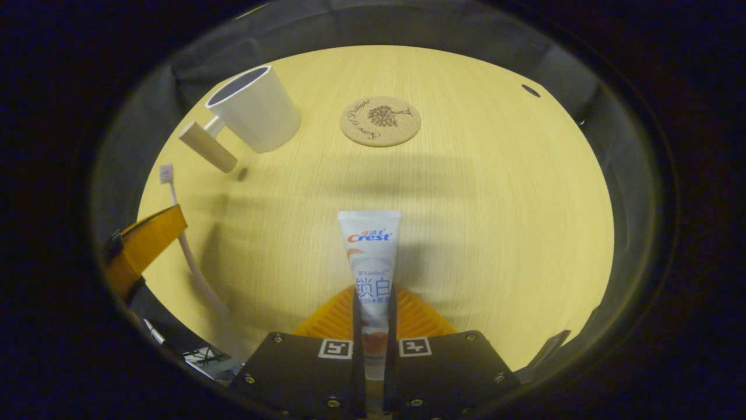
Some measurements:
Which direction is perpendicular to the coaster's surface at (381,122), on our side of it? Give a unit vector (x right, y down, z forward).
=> (-0.07, -0.21, -0.97)
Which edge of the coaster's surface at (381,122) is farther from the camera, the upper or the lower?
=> the upper edge
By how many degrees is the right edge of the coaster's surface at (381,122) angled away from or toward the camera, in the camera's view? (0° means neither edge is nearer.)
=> toward the camera by 2 degrees
